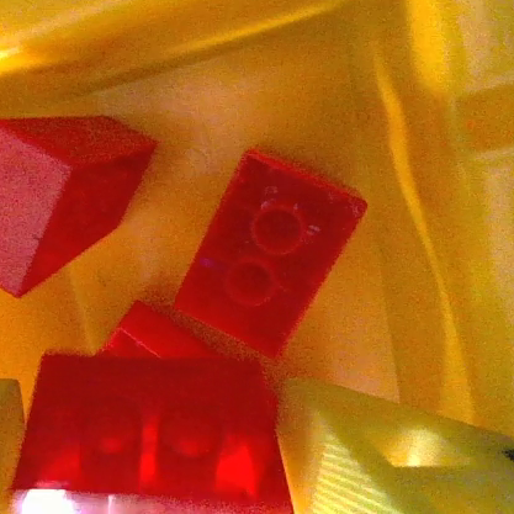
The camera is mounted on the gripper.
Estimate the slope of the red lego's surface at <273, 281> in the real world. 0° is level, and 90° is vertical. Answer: 1 deg
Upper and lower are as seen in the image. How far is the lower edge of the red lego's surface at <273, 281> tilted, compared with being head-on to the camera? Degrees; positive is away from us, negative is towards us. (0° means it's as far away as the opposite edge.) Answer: 19
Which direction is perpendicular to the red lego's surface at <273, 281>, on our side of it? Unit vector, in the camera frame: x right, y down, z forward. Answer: (-0.10, 0.27, -0.96)
